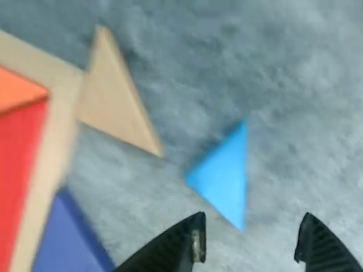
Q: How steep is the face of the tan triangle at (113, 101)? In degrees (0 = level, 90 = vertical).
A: 2°
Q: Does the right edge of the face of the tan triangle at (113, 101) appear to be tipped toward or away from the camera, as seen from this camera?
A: Toward
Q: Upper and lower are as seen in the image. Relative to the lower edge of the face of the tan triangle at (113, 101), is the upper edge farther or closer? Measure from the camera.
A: Closer
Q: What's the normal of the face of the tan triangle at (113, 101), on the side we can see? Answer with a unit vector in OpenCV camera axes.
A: (-0.14, 0.29, -0.95)
